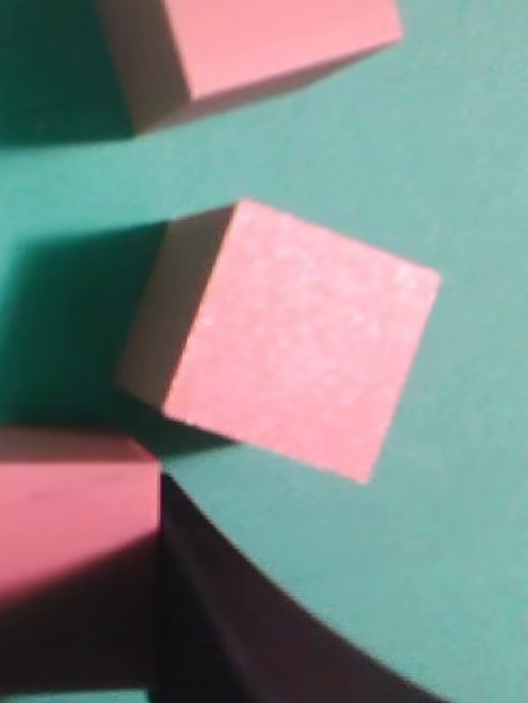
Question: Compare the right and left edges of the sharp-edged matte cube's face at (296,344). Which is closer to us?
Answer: The left edge.

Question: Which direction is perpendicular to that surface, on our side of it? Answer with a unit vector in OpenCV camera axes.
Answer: x=0.40, y=0.11, z=-0.91

